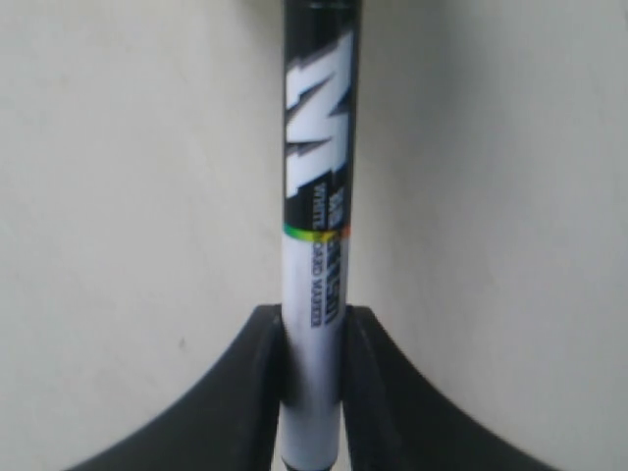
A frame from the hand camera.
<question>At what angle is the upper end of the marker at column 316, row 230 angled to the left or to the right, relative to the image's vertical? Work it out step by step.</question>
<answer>Ends: upper column 324, row 0; lower column 308, row 470
Result: 2° right</answer>
